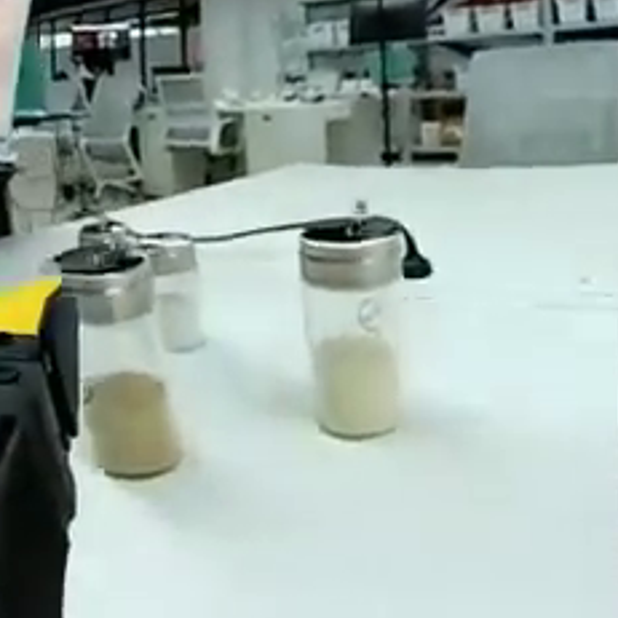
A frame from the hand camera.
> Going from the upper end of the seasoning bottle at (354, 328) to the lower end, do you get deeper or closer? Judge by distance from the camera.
Deeper.
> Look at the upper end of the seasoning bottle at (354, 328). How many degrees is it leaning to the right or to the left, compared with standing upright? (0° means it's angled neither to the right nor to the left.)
3 degrees to the right.
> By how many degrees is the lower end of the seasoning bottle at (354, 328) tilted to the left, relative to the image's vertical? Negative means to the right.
-1
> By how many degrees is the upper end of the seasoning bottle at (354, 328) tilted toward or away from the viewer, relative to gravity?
0 degrees.
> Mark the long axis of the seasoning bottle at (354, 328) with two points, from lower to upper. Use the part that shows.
(357, 437) and (352, 218)
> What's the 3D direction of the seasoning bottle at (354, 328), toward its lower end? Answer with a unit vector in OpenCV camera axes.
[0.03, 0.91, 0.41]
